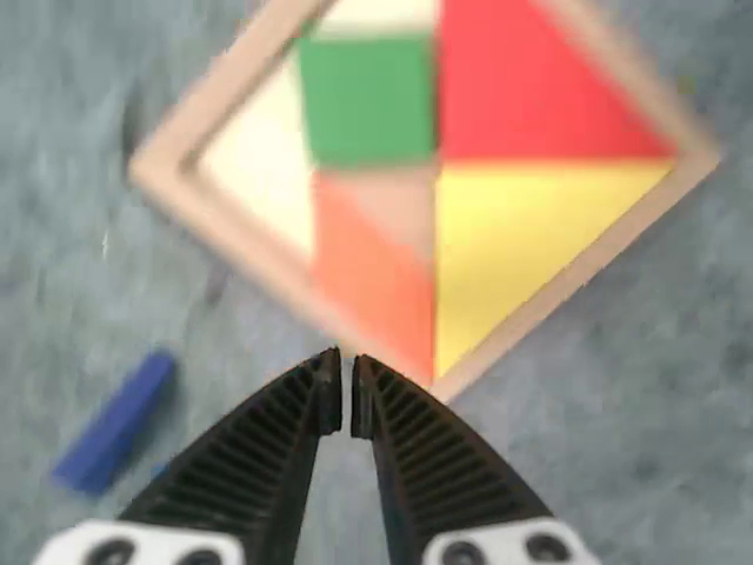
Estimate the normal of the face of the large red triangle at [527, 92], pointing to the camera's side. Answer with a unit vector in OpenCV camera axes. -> (0.05, 0.30, -0.95)
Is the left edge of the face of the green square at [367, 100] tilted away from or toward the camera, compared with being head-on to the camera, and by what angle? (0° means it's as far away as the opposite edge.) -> toward by 2°
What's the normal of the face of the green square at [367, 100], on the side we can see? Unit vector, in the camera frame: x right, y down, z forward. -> (0.04, 0.29, -0.96)
